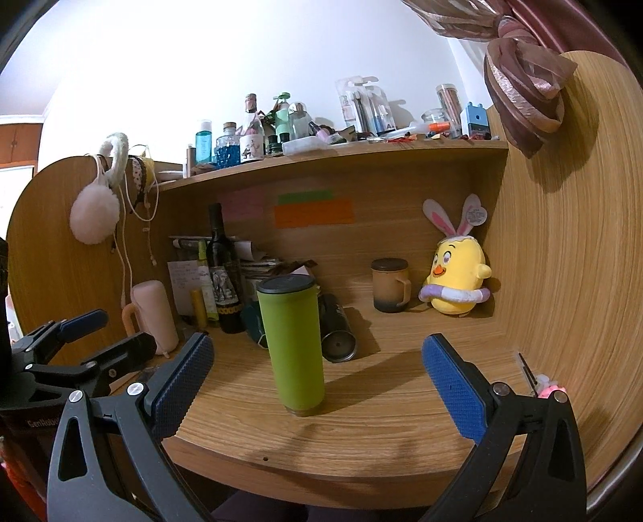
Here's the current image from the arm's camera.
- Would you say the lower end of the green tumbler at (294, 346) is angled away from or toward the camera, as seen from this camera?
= Away.
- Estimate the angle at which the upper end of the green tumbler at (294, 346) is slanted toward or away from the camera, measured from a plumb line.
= Toward by 1 degree.
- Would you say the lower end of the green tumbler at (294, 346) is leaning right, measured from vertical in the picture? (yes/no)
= Yes.
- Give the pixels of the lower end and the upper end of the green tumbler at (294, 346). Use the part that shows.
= (306, 416) and (284, 275)
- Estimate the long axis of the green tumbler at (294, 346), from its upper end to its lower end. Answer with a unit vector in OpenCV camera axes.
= [0.09, 0.97, 0.22]
